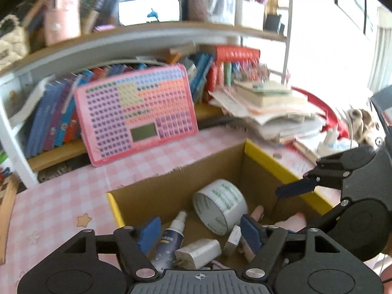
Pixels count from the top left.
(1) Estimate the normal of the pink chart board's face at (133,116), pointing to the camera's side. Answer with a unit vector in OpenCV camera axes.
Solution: (0.45, 0.10, -0.89)
